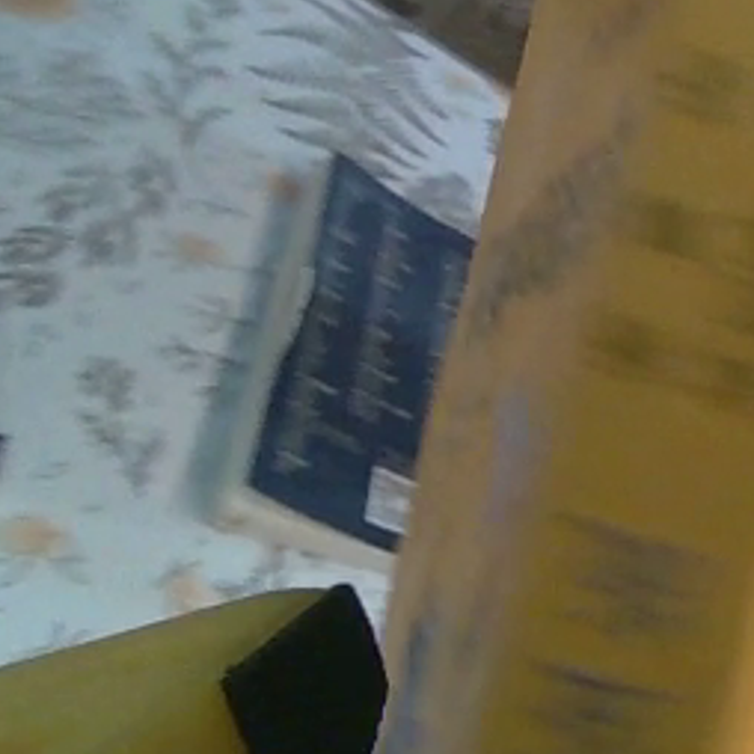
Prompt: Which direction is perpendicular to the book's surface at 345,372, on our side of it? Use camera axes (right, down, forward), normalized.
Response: (0.62, -0.46, -0.64)

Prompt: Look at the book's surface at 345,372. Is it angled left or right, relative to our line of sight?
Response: right

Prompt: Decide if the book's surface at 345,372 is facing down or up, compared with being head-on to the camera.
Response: up

